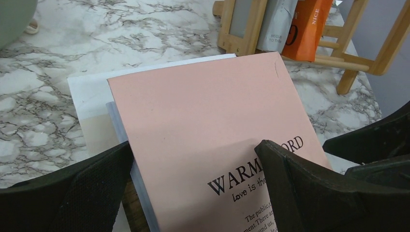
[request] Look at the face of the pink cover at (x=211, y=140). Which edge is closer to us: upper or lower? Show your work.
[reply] Normal (right, down, forward): (0.42, -0.26, -0.87)
Result: Lower.
